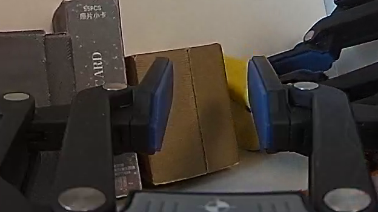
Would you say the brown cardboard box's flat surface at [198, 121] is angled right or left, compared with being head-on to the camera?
right

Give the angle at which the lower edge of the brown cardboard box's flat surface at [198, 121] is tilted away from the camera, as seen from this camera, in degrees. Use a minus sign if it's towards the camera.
3

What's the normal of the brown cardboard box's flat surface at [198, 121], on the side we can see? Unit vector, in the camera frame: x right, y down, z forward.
[0.40, 0.02, -0.91]

